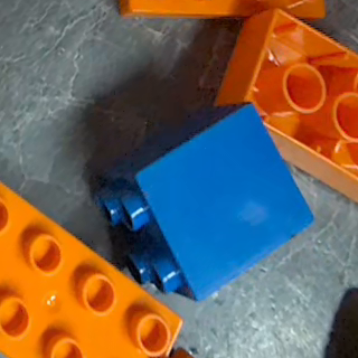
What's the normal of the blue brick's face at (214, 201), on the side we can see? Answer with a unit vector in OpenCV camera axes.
[0.39, -0.03, -0.92]
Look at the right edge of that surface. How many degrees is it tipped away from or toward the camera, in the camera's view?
25 deg away from the camera
